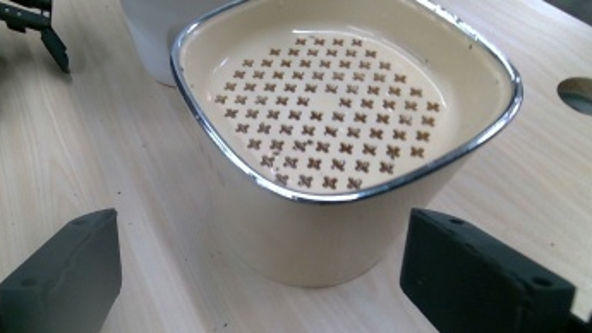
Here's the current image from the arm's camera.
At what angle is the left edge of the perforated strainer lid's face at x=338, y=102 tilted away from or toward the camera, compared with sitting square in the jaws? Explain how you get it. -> Normal (right, down, forward): x=0.07, y=-0.60, z=-0.80
Line between the fingertips: x=0.98, y=0.02, z=0.18
Result: 5 degrees away
